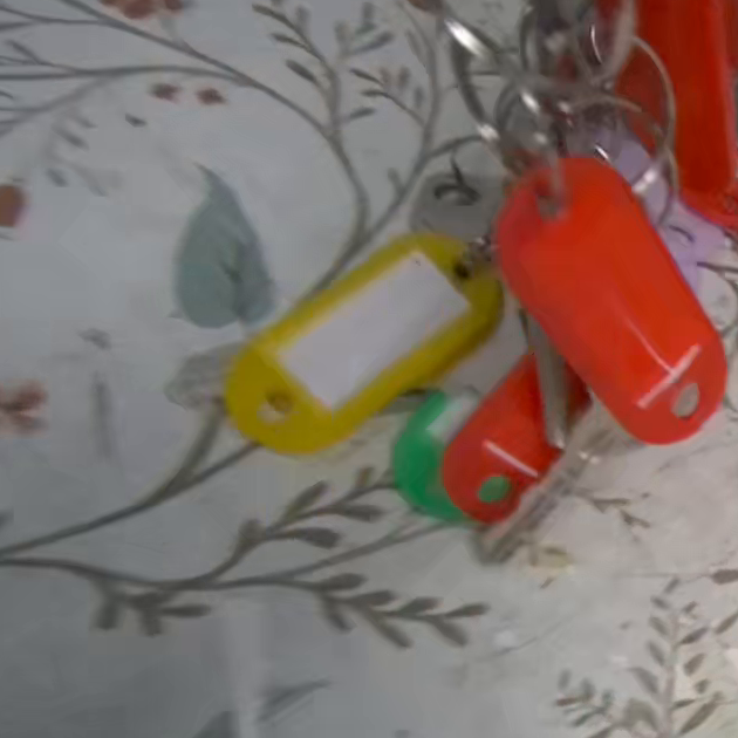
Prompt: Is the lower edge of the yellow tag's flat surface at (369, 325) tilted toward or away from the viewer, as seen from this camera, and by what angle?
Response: 31° toward the viewer.

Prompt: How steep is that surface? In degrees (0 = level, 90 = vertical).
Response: 4°.

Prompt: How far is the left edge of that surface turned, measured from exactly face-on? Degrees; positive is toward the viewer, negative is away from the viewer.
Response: -17

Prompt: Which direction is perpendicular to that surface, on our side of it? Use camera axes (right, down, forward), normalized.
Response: [-0.26, -0.47, -0.85]

